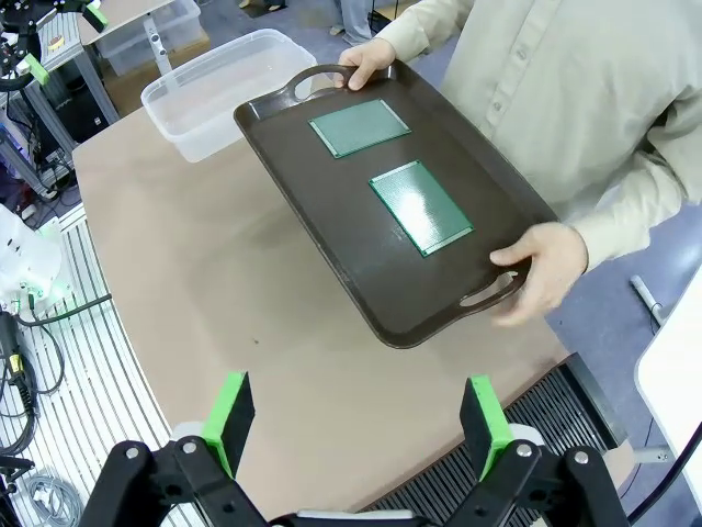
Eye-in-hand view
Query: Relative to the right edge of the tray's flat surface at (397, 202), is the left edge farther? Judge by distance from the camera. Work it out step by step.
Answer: Normal (right, down, forward): (0.09, -0.43, -0.90)
Result: No.
